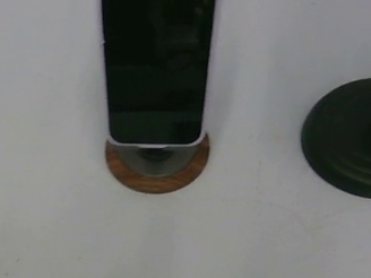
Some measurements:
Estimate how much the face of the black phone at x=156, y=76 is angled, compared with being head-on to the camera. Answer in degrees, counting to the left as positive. 3
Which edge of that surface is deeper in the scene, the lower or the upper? Lower.
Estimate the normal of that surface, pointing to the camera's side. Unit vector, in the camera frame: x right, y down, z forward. (-0.01, 0.58, -0.82)
